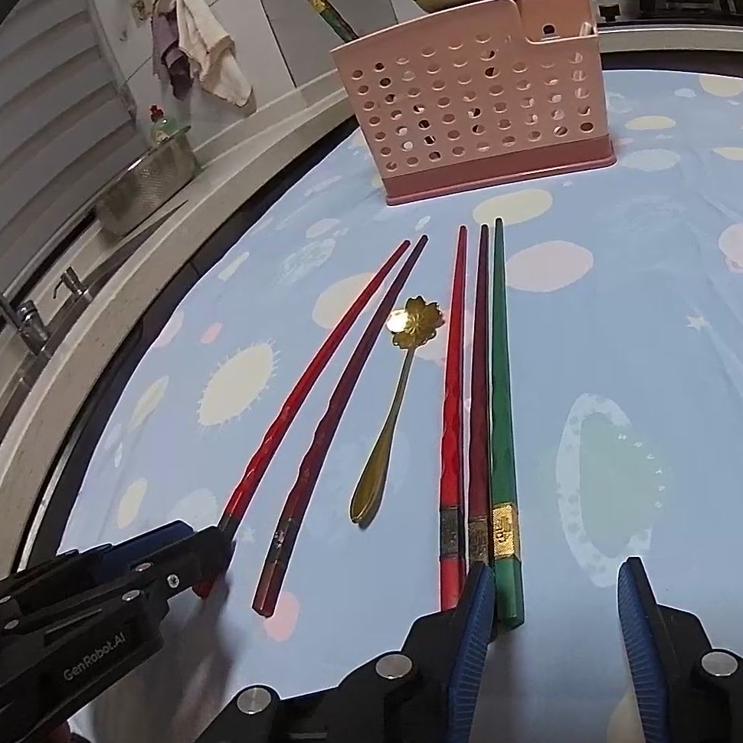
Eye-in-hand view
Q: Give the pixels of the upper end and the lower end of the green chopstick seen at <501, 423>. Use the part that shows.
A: <499, 218> and <511, 628>
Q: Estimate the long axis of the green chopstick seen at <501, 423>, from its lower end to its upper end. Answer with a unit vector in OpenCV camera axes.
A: [0.16, -0.70, 0.70]
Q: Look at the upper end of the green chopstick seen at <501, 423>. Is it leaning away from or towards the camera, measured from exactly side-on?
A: Away
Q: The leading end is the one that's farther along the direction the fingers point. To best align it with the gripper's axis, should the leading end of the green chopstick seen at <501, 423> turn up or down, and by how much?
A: Turn it 40 degrees down
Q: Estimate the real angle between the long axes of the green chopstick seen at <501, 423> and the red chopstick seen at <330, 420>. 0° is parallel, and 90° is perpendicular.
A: 11 degrees
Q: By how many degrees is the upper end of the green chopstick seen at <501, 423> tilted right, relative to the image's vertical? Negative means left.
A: -2
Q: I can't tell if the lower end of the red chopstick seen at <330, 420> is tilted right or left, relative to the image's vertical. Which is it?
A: Left
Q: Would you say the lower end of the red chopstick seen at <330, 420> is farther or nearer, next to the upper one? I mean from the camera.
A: Nearer
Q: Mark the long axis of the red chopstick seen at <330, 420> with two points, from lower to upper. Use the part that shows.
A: <261, 615> and <426, 235>
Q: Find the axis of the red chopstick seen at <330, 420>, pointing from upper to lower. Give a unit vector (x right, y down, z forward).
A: [-0.33, 0.73, -0.60]
